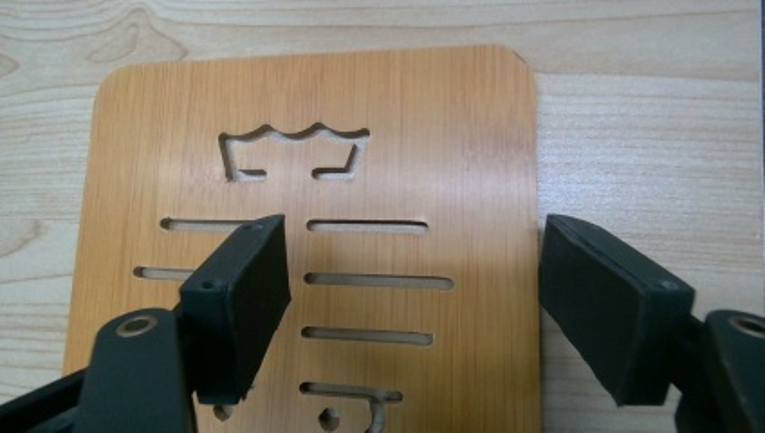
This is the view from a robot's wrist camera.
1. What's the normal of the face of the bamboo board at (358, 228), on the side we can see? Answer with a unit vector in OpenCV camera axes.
(-0.15, -0.12, -0.98)
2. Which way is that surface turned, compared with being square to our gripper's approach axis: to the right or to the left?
left
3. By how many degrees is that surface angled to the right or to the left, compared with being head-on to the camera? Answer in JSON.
{"direction": "left", "degrees": 12}
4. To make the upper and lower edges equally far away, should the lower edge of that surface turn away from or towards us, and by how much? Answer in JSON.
{"turn": "away", "degrees": 5}
